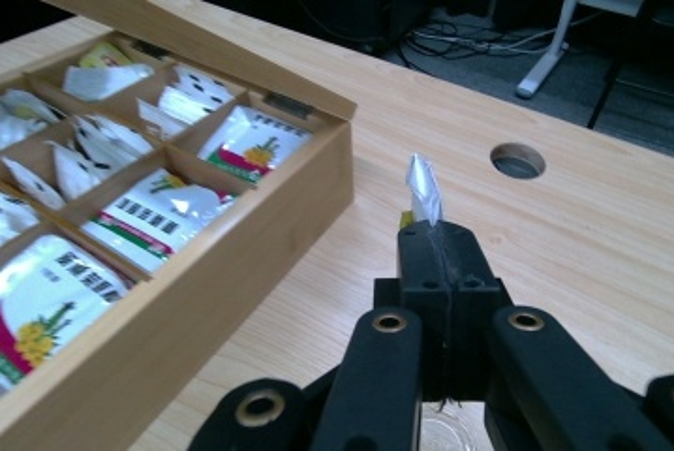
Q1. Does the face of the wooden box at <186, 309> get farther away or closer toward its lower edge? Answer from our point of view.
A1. Farther away.

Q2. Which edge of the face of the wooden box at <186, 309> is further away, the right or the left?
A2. Right.

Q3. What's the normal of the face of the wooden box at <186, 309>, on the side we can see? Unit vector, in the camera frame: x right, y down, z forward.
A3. (0.82, 0.39, -0.42)

